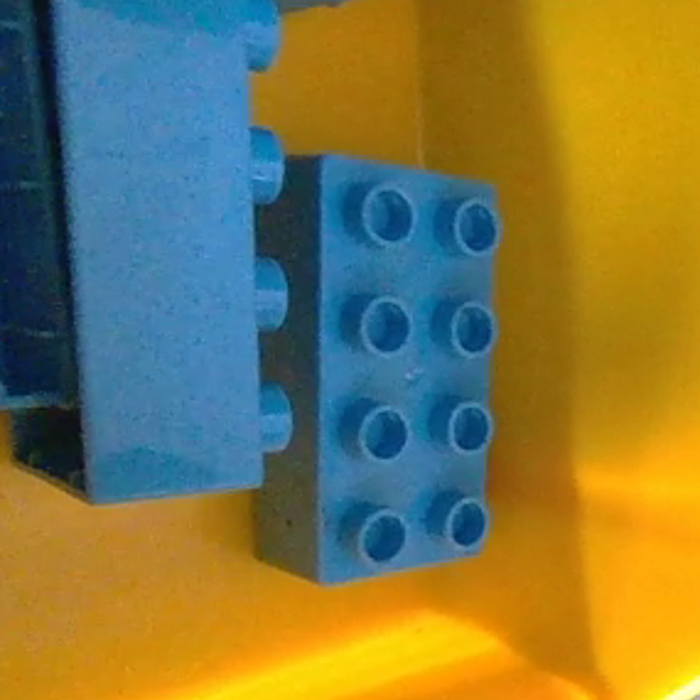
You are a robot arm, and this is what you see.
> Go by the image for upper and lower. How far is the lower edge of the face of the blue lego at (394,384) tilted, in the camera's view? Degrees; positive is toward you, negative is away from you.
-9
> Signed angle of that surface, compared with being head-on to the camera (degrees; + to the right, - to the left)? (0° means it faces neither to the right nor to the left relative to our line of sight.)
34
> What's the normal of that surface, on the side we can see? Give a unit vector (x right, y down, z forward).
[0.52, 0.11, -0.84]
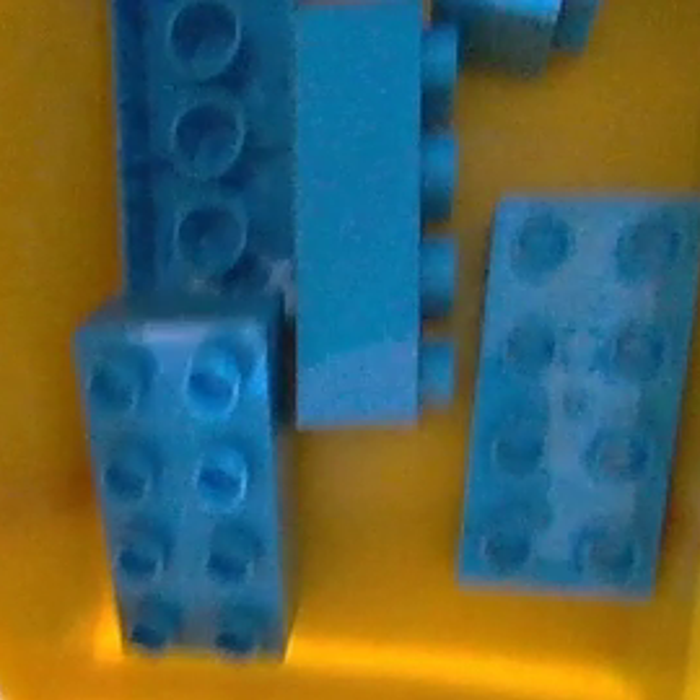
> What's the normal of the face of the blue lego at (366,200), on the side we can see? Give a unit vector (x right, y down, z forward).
[-0.09, -0.01, -1.00]
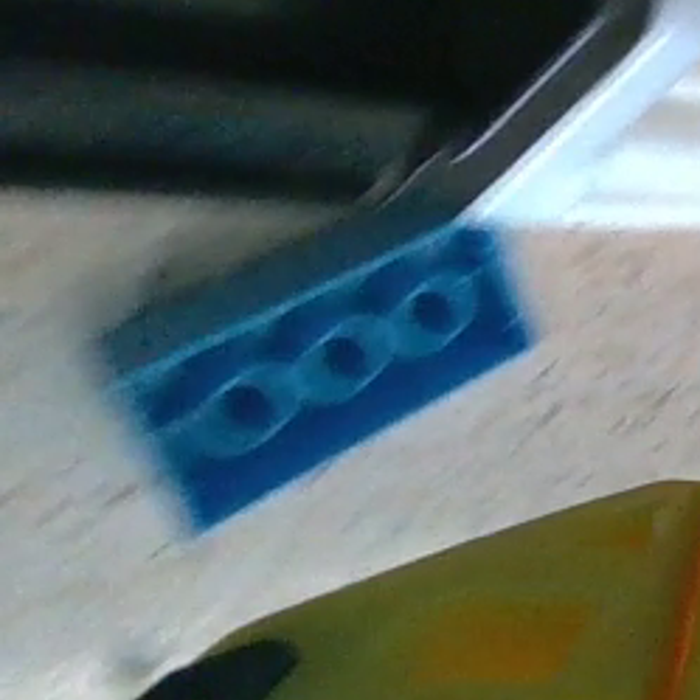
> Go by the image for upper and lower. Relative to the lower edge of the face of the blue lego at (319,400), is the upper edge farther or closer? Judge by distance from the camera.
Closer.
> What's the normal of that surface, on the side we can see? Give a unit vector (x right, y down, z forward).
[0.30, 0.30, -0.91]
